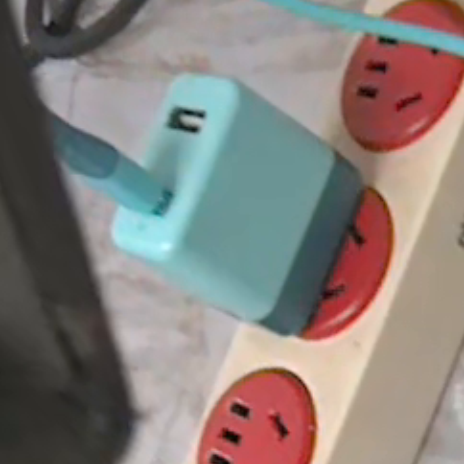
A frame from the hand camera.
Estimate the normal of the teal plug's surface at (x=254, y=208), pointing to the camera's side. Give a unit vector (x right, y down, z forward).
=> (0.60, 0.13, -0.79)
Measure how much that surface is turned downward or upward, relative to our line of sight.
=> 8° down
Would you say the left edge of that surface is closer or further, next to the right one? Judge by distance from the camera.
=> Closer
